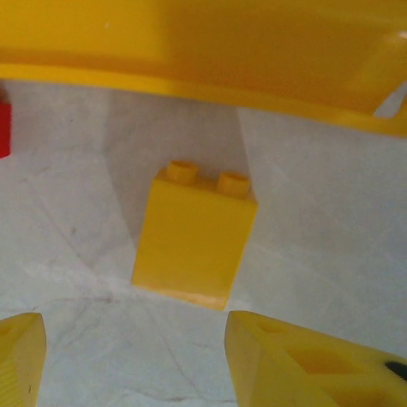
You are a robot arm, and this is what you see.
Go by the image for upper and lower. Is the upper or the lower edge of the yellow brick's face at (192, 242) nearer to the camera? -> upper
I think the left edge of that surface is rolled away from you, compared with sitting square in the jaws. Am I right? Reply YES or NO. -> YES
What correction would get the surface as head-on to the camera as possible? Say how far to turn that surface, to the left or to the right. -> turn it right by 4°
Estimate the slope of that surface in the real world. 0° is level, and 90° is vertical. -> 1°
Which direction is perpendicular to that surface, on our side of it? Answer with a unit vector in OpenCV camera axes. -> x=-0.03, y=0.29, z=-0.96
